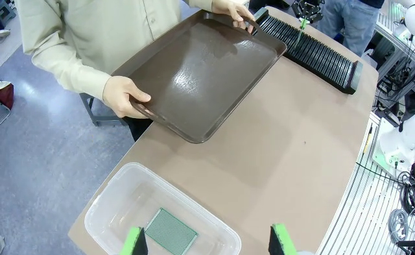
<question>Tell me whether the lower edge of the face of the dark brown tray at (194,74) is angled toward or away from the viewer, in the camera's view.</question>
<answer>toward the viewer</answer>
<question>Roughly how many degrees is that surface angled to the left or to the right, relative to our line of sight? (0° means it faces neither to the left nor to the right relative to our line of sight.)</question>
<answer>4° to the left</answer>
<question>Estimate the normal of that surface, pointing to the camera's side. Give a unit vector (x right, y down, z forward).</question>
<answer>(0.00, -0.47, -0.88)</answer>
